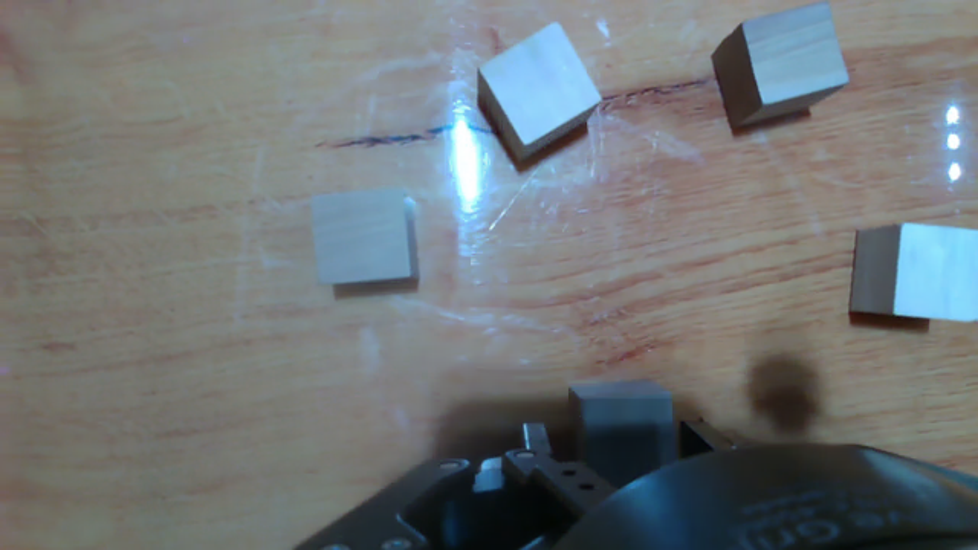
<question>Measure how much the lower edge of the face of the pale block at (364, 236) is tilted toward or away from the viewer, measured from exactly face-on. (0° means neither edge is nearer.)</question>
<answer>3° toward</answer>
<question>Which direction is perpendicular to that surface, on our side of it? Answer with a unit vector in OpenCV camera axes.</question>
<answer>(-0.01, 0.00, -1.00)</answer>
